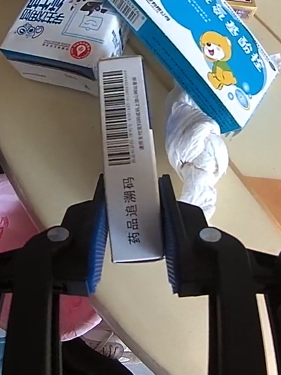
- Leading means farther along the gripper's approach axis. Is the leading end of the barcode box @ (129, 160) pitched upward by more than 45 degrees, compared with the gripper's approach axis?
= yes
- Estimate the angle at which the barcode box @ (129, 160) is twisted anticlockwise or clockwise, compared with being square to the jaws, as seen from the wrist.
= anticlockwise by 6 degrees
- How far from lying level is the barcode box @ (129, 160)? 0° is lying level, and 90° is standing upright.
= 1 degree
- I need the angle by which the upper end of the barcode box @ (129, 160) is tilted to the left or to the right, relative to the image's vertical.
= to the left by 5 degrees
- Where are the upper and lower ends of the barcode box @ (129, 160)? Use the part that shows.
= (120, 56) and (139, 263)
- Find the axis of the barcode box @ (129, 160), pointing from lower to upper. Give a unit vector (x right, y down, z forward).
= (-0.10, -0.99, 0.04)
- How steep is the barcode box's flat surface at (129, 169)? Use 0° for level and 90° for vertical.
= 2 degrees
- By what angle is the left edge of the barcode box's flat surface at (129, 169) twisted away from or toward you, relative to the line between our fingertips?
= 0 degrees
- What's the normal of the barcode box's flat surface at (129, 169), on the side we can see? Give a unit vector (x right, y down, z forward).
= (0.02, -0.04, -1.00)
